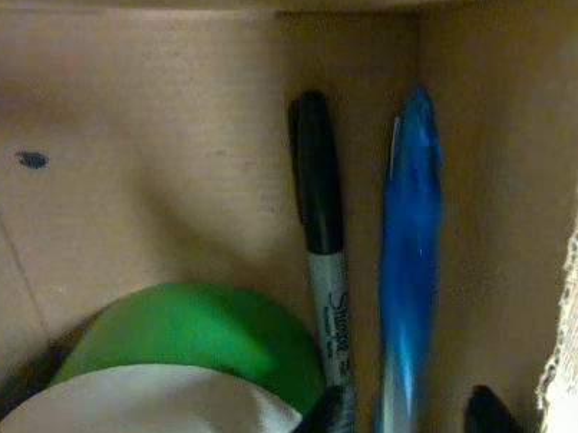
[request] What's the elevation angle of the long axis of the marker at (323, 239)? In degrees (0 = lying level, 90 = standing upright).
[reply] 2 degrees.
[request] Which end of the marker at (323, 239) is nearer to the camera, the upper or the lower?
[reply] Upper.
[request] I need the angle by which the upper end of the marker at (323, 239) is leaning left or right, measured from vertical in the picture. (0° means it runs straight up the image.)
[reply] Left by 7 degrees.
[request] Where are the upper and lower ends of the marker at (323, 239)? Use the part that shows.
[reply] (307, 91) and (340, 384)
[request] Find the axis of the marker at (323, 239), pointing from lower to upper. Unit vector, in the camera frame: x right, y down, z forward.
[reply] (-0.12, -0.94, -0.33)
